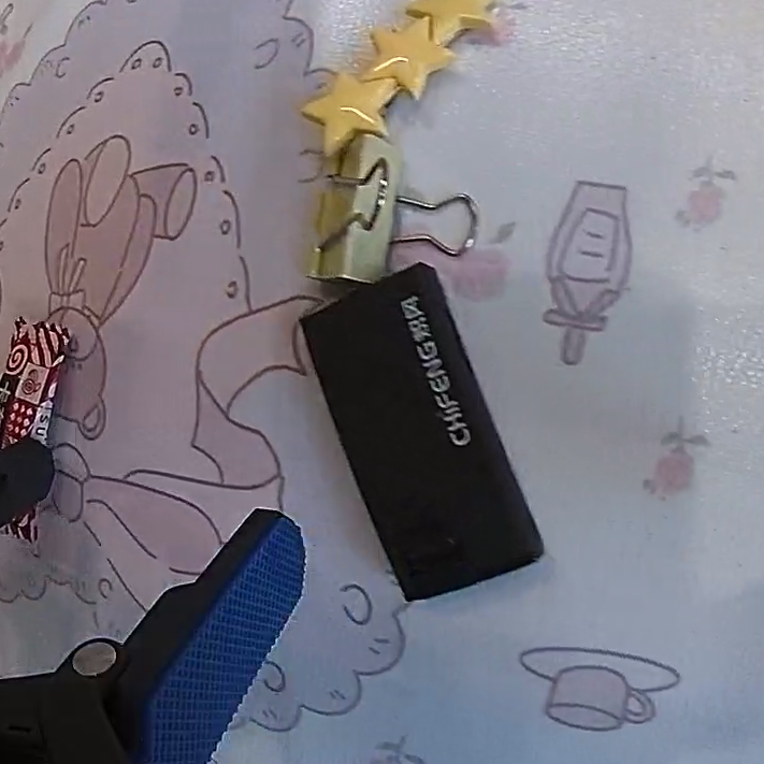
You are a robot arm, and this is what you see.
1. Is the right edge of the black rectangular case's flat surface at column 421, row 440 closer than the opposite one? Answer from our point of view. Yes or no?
yes
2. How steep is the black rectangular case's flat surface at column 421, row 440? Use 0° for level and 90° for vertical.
0 deg
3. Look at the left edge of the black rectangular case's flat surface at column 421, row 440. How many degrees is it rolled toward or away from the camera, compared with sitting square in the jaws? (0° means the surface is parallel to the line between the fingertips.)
5 deg away
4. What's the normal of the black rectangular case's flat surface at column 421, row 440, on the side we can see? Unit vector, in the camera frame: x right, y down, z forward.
[-0.36, 0.02, -0.93]
